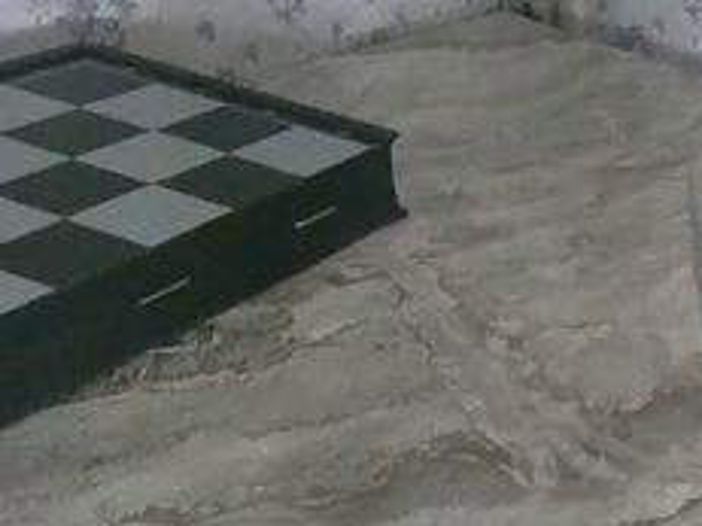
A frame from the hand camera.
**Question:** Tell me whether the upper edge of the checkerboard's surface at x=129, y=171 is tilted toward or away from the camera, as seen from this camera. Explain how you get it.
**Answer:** Normal (right, down, forward): [-0.10, -0.88, -0.47]
Result: Away.

